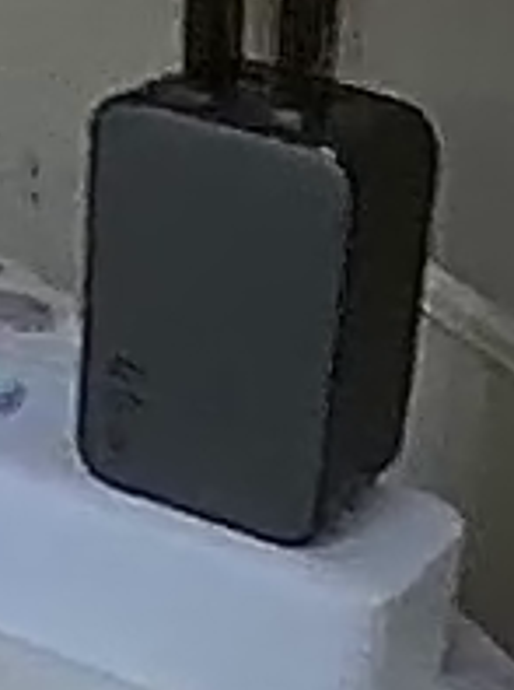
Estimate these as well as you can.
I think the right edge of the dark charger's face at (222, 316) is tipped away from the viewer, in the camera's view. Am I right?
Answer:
No.
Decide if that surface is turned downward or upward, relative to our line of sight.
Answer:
Down.
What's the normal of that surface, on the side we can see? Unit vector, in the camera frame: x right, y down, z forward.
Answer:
x=-0.31, y=0.33, z=-0.89
